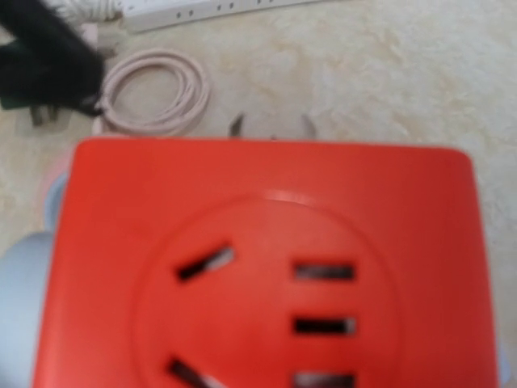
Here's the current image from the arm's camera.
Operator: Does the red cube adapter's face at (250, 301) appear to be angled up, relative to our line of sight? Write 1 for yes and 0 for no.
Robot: 1
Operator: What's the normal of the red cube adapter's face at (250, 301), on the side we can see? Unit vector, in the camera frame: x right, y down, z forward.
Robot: [-0.01, -0.40, -0.92]
